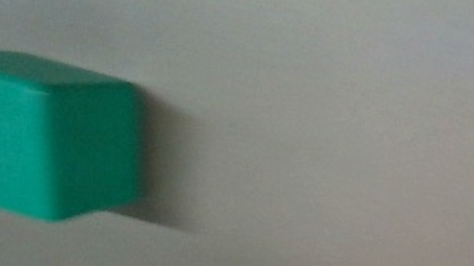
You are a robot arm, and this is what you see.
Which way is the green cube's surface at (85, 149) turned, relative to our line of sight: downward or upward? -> Downward.
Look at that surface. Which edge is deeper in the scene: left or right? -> The right edge.
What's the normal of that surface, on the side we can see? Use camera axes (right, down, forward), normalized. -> (0.84, 0.18, -0.51)
